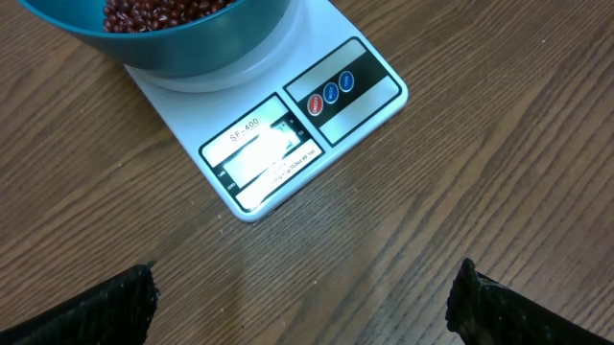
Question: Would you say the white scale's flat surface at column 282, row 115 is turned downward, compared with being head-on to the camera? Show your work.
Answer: Normal (right, down, forward): x=0.02, y=-0.18, z=-0.98
Result: No.

